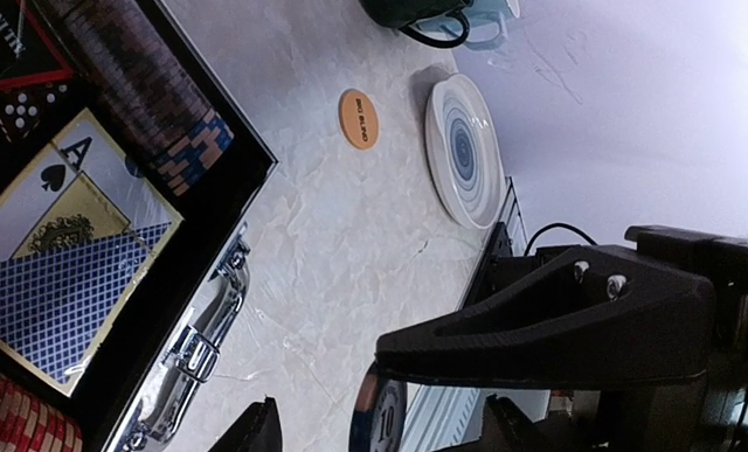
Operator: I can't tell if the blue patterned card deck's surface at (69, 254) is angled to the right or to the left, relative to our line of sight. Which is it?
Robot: to the right
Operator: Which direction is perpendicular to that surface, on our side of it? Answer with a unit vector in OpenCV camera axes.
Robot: x=0.82, y=-0.08, z=-0.57
